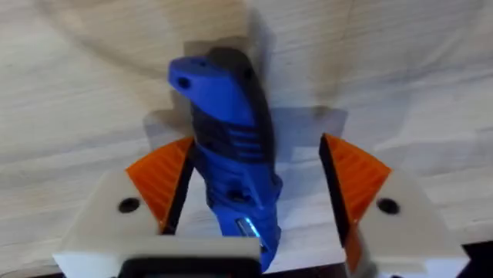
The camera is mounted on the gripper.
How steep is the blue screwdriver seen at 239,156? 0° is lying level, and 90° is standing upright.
5 degrees

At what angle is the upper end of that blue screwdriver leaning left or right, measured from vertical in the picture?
left by 14 degrees

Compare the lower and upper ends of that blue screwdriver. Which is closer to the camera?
upper

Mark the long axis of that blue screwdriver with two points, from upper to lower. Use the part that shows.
212,48 and 267,270

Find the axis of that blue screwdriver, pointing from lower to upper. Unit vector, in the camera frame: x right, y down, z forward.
x=-0.18, y=-0.83, z=-0.53

